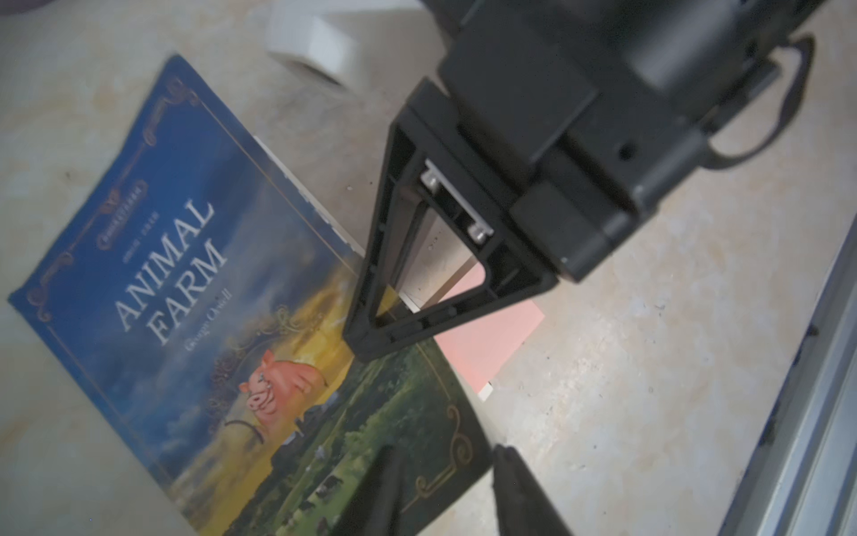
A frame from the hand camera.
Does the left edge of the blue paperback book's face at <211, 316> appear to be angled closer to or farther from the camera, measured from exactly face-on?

Farther from the camera.

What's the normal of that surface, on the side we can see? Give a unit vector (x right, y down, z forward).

(-0.25, -0.05, -0.97)

